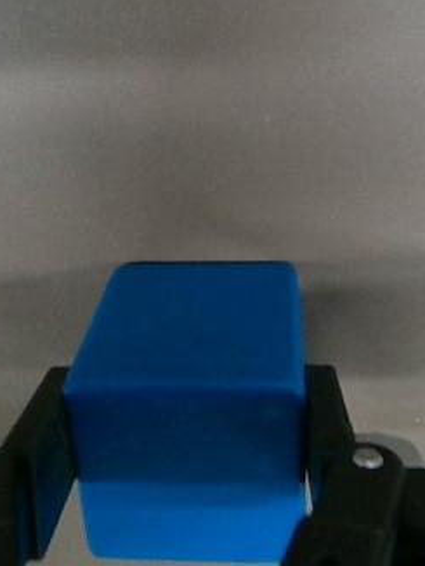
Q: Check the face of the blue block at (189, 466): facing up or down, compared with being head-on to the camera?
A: Down
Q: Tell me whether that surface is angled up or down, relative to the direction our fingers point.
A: Down
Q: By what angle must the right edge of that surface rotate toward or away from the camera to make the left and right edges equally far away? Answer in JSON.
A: {"turn": "away", "degrees": 8}
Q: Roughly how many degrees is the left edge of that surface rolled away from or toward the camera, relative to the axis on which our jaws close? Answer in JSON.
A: {"direction": "away", "degrees": 3}
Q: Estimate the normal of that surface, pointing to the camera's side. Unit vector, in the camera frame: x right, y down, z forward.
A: x=-0.08, y=0.46, z=-0.89
